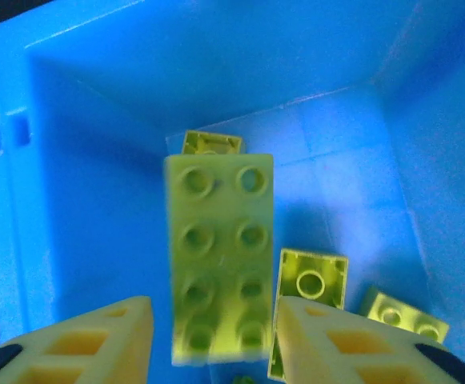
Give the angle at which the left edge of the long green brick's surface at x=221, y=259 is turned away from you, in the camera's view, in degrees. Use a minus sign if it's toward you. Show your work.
Normal (right, down, forward): x=0.13, y=0.04, z=-0.99
Result: -6

